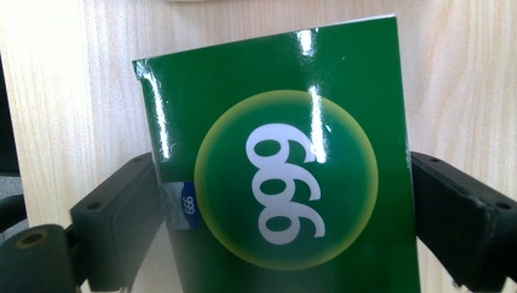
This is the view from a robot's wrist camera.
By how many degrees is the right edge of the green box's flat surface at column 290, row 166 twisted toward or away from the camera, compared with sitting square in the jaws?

4 degrees toward the camera

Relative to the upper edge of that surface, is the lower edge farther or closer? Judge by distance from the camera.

Farther

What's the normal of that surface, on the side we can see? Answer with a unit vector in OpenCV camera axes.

(-0.07, 0.16, -0.99)

